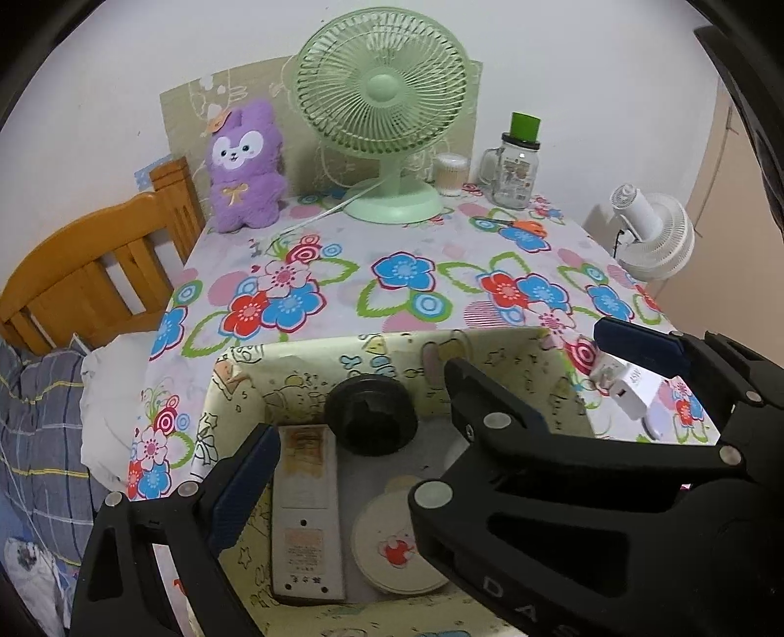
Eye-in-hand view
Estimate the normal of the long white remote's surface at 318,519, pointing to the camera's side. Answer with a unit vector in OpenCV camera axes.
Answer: [0.00, -0.69, -0.72]
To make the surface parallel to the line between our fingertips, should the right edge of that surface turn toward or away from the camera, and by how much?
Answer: turn it away from the camera by 1 deg
